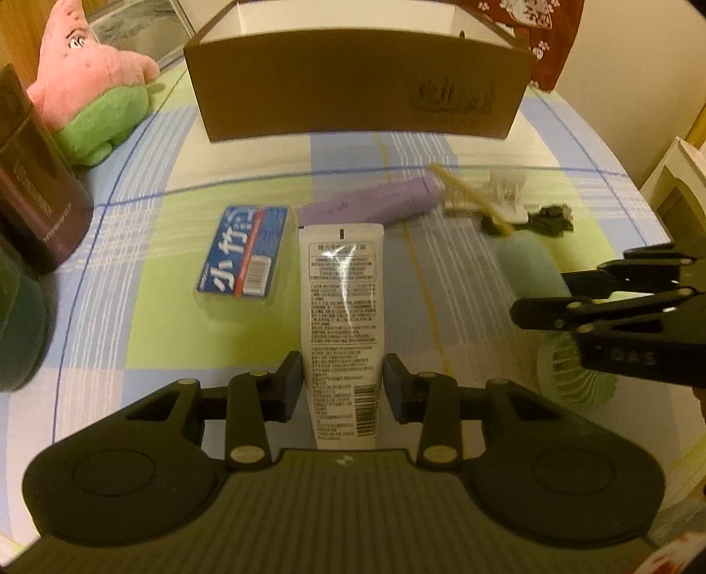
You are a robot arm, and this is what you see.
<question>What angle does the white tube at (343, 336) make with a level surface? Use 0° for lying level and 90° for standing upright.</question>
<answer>18 degrees</answer>
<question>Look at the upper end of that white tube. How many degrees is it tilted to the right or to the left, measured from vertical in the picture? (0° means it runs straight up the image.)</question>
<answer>right by 1 degree</answer>
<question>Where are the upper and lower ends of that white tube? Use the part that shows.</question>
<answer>(345, 223) and (340, 449)</answer>
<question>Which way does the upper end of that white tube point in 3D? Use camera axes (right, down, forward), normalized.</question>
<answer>[0.01, -0.98, 0.19]</answer>
